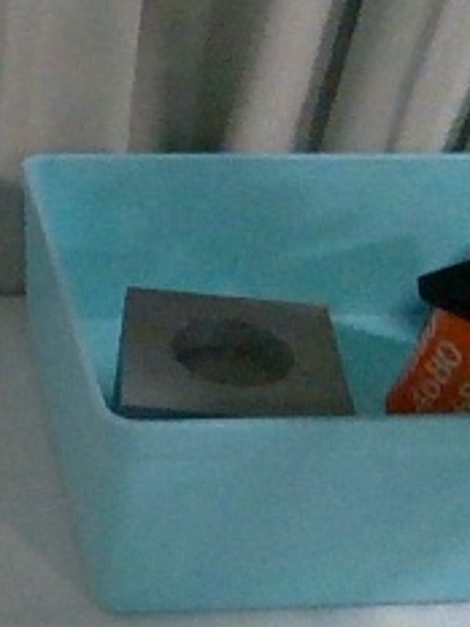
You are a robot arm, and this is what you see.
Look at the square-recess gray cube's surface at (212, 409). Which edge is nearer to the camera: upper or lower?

Lower

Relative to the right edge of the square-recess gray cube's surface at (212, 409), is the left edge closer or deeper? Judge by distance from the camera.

Closer

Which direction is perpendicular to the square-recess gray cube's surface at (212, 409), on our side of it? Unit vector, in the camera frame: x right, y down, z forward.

[0.18, -0.84, -0.52]

